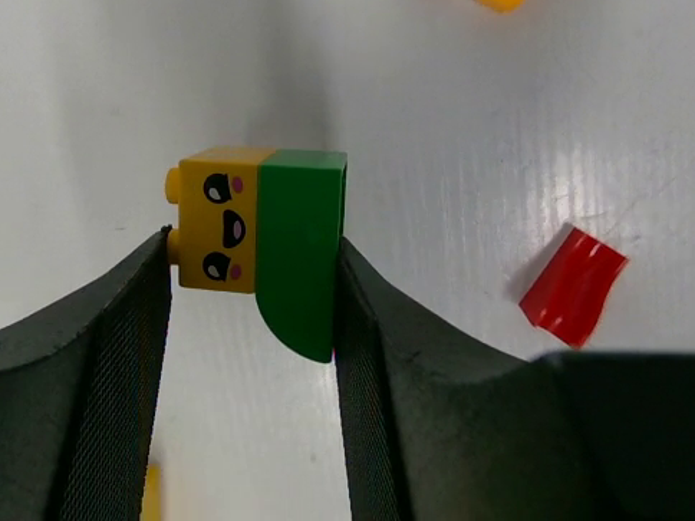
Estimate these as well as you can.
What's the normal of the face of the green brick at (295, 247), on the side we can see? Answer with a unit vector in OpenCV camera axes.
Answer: (-0.01, 0.28, -0.96)
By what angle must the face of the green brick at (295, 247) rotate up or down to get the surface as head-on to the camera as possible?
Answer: Turn it up by 15°.
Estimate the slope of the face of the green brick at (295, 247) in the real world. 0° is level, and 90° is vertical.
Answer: 4°.
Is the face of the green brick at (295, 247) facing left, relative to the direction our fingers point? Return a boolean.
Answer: True
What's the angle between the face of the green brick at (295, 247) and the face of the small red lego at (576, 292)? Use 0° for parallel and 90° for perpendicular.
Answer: 23°.
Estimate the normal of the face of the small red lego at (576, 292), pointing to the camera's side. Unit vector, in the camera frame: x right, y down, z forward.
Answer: (-0.08, -0.11, -0.99)
